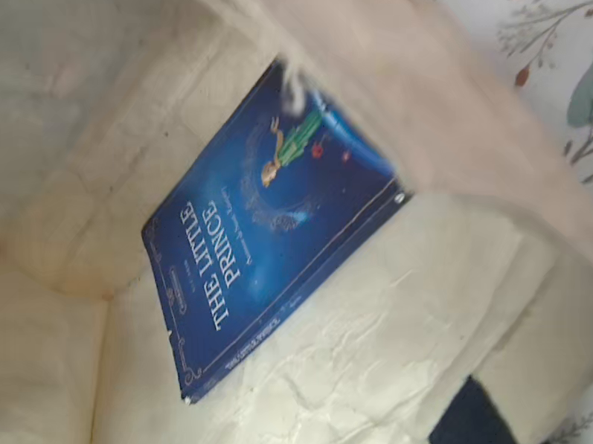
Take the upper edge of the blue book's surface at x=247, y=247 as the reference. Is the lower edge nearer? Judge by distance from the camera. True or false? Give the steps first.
Normal (right, down, forward): [-0.59, -0.25, -0.77]
Result: true

